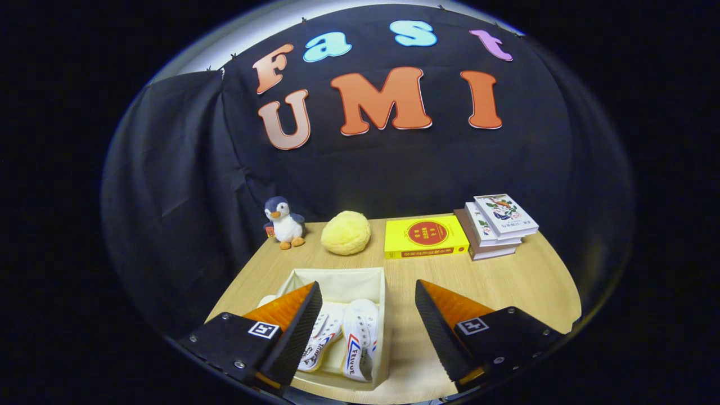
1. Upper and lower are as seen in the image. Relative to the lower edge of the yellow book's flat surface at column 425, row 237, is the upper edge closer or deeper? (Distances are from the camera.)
deeper
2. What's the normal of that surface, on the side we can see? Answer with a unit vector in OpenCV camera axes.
(-0.20, -0.87, -0.44)
